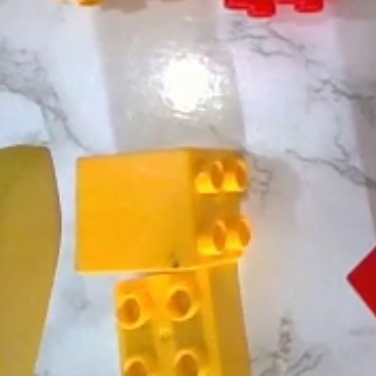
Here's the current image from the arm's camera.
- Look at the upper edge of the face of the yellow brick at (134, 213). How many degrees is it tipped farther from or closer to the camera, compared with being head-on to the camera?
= 2° closer to the camera.
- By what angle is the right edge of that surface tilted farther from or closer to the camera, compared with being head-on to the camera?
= 32° closer to the camera.
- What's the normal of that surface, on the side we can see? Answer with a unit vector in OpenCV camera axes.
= x=-0.48, y=0.01, z=-0.88
